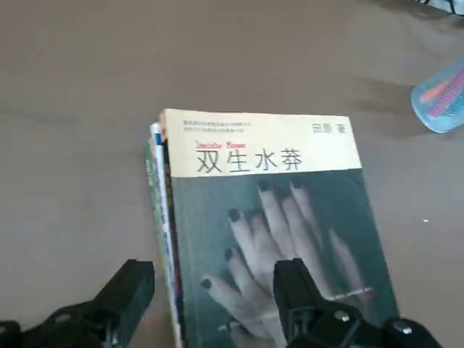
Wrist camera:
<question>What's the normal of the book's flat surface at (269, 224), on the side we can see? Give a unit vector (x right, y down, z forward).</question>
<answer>[0.34, -0.30, -0.89]</answer>
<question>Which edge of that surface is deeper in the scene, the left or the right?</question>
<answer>Right.</answer>
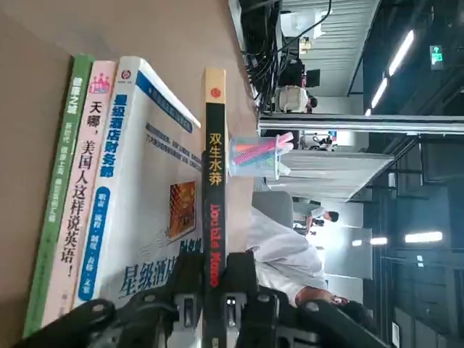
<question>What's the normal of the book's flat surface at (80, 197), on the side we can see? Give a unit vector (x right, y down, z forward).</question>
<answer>[-0.19, -0.19, -0.96]</answer>
